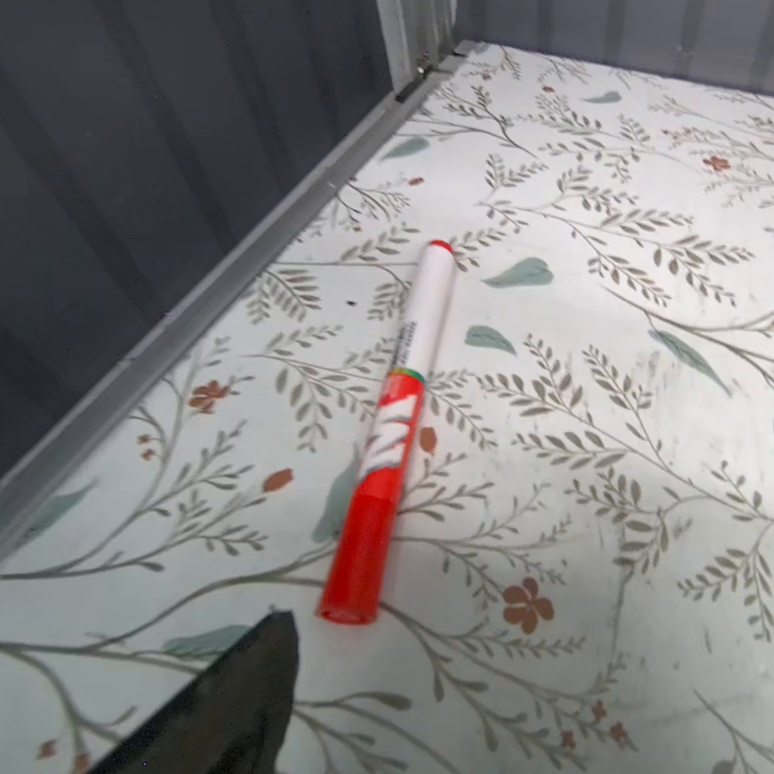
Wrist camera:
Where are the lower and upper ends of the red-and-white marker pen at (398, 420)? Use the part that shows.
(345, 625) and (445, 242)
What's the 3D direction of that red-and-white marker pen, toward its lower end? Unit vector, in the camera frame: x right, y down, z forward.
x=-0.23, y=0.81, z=-0.53
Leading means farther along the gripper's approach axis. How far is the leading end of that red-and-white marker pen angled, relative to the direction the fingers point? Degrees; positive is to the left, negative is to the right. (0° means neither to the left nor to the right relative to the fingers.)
-4
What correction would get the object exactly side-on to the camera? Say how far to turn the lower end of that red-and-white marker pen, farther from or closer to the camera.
turn it farther from the camera by 33°
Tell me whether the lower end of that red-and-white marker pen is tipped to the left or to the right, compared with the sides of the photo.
to the left
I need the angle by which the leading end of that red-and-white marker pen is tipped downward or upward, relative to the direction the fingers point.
upward by 24°
